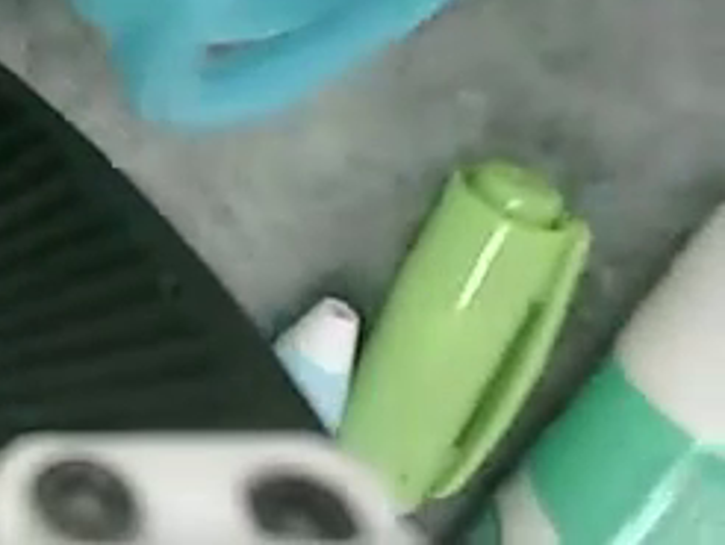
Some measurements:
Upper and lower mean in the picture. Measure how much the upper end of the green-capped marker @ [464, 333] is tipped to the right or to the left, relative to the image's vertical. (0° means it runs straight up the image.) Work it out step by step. Ends: upper [542, 177]; lower [384, 492]
Result: right by 27 deg
